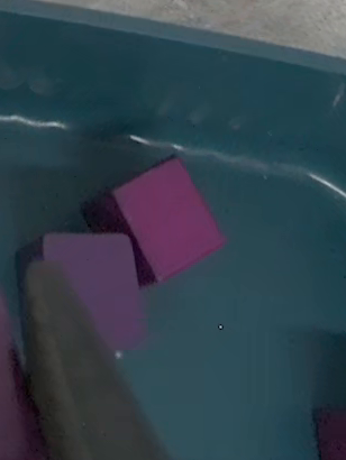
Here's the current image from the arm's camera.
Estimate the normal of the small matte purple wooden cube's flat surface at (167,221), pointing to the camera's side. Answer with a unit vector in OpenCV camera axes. (0.43, -0.16, -0.89)
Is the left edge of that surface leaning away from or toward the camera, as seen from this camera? toward
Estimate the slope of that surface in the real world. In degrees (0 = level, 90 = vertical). 2 deg
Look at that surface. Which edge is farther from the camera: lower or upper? upper
